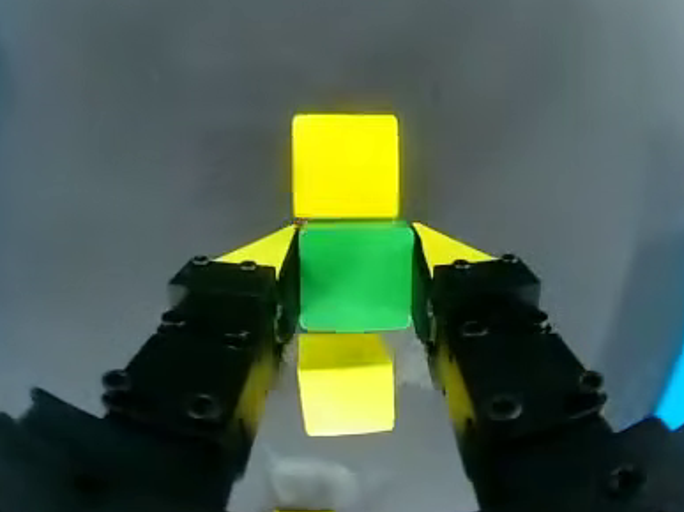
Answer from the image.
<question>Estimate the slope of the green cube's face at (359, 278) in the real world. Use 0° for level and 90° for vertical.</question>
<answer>5 degrees.</answer>
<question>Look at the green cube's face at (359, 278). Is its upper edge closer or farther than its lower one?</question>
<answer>Closer.</answer>
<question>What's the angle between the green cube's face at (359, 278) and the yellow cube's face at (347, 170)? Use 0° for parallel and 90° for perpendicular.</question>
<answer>5 degrees.</answer>
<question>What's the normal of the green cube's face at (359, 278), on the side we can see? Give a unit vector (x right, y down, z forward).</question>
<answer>(-0.01, 0.30, -0.95)</answer>
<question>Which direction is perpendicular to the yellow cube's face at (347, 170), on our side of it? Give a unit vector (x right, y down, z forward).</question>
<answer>(-0.06, 0.23, -0.97)</answer>
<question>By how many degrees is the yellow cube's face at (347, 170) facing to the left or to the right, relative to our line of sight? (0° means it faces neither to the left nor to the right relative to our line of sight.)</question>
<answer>3 degrees to the left.</answer>
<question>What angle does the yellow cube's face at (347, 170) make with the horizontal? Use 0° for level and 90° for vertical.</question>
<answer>7 degrees.</answer>
